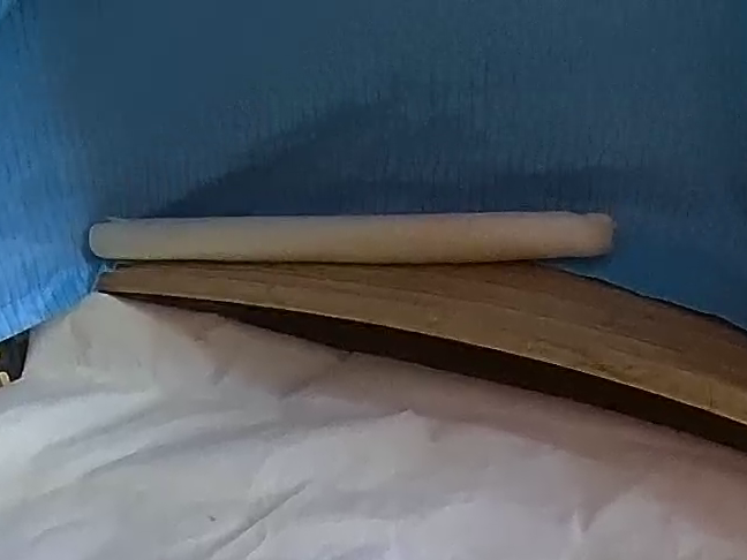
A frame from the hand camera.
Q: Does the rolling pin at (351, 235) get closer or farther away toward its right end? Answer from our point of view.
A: closer
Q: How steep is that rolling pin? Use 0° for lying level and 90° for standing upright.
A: 0 degrees
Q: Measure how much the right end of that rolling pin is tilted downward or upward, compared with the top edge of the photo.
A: 0 degrees
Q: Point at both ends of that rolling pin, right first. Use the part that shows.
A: (612, 252) and (90, 253)
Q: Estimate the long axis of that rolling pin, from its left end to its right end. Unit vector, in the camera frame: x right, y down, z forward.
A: x=0.94, y=0.01, z=-0.33
